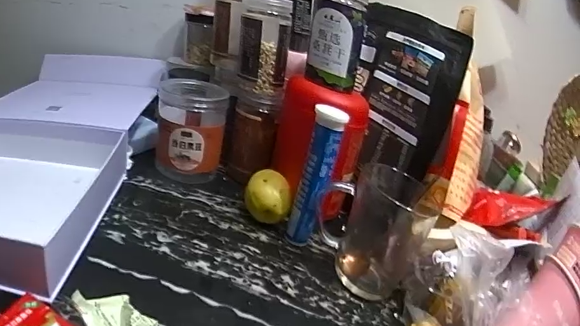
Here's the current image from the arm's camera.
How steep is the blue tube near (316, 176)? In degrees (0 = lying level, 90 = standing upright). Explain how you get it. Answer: Ends: lower (293, 244); upper (334, 107)
Axis, upper to lower (right, down, forward): x=-0.27, y=0.89, z=0.36
Up: x=0.27, y=-0.89, z=-0.38
Result: 89 degrees
